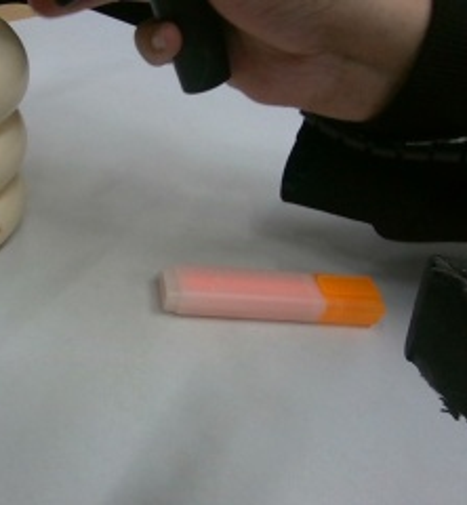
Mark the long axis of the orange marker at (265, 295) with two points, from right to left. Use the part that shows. (384, 301) and (160, 290)
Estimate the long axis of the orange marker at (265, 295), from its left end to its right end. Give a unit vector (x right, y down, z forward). x=0.94, y=0.06, z=0.35
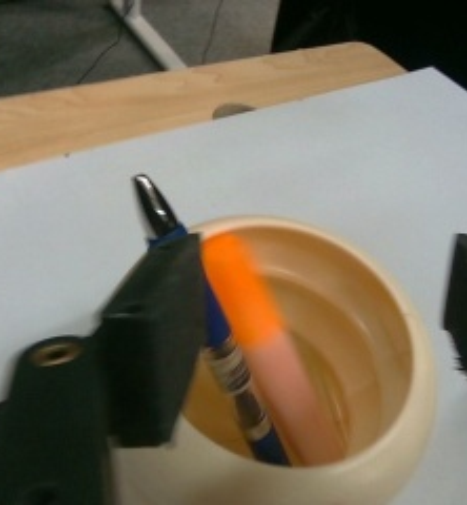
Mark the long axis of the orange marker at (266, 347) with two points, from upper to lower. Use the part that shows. (215, 236) and (323, 467)
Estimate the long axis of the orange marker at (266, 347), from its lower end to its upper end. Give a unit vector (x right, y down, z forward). x=-0.42, y=-0.90, z=0.09
